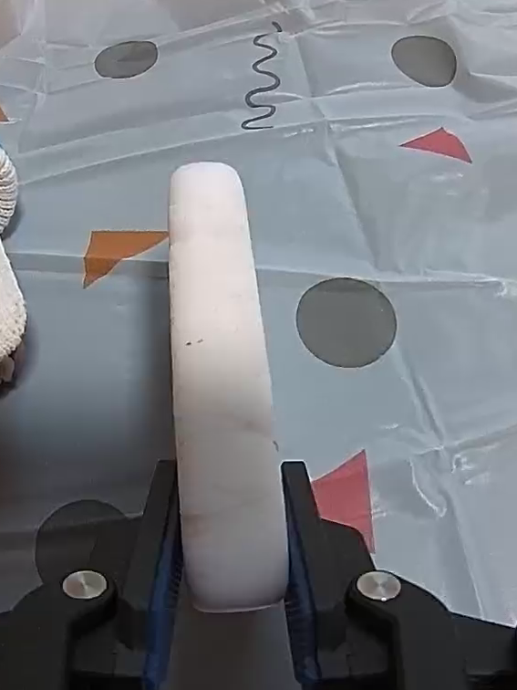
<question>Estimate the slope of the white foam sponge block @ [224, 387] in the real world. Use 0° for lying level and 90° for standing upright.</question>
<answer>0 degrees.</answer>
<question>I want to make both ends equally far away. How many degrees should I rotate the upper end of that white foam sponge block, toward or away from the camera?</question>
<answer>Turn it 27 degrees toward the camera.</answer>
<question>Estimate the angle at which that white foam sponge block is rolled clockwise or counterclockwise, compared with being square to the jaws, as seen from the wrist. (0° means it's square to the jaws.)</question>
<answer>5 degrees counterclockwise.</answer>
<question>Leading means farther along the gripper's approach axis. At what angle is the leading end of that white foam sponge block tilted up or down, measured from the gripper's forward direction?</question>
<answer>47 degrees up.</answer>
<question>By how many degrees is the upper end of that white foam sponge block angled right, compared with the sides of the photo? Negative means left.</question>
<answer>-4</answer>
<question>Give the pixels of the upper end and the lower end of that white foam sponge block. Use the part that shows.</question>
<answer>[210, 161] and [239, 612]</answer>
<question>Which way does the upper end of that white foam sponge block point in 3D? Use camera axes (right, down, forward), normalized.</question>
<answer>x=-0.09, y=-0.89, z=0.45</answer>
